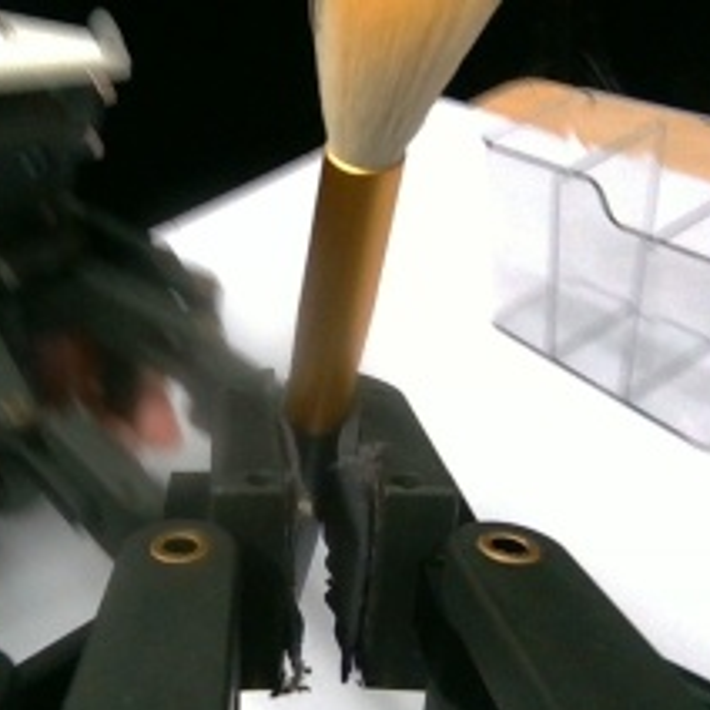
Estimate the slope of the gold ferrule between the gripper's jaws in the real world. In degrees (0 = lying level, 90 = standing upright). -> 72°
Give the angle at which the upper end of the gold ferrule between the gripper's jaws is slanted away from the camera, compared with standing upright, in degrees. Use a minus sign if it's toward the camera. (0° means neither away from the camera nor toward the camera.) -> 1
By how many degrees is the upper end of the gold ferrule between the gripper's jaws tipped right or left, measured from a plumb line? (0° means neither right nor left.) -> right by 18°
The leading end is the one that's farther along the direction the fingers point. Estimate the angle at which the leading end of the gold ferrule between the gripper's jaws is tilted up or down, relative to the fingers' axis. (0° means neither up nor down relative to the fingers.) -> down by 67°
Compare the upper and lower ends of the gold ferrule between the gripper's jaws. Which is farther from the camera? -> lower
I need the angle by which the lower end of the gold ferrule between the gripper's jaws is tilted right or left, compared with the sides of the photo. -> left by 10°
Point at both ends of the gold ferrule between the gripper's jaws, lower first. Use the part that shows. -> (314, 435) and (365, 157)
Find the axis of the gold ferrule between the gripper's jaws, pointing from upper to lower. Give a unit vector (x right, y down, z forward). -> [-0.16, 0.79, 0.59]
